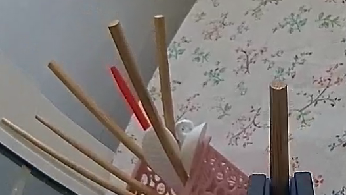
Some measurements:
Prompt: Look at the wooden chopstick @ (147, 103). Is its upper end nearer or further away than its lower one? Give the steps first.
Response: Ends: upper (111, 23); lower (187, 181)
Axis, lower to upper (right, down, forward): x=-0.34, y=-0.78, z=-0.52
Result: nearer

